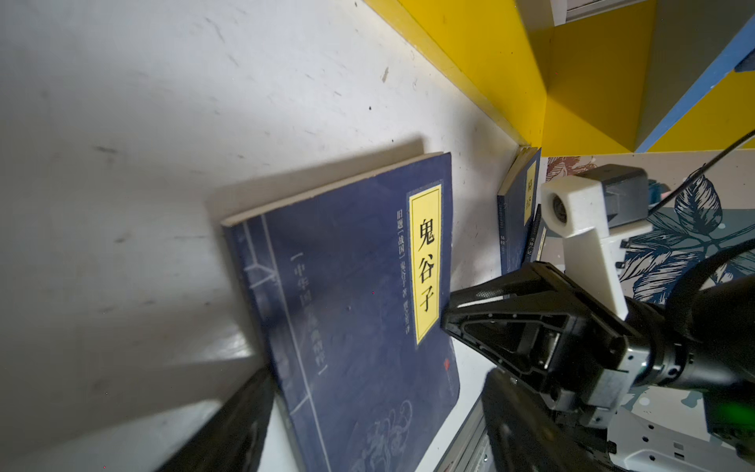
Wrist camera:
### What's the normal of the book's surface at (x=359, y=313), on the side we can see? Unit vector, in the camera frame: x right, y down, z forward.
[0.76, 0.16, -0.64]

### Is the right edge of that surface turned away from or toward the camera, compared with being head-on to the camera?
Away

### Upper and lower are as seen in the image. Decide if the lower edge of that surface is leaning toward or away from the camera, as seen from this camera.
Away

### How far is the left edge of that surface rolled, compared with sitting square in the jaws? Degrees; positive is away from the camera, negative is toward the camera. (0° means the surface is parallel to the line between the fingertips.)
-48

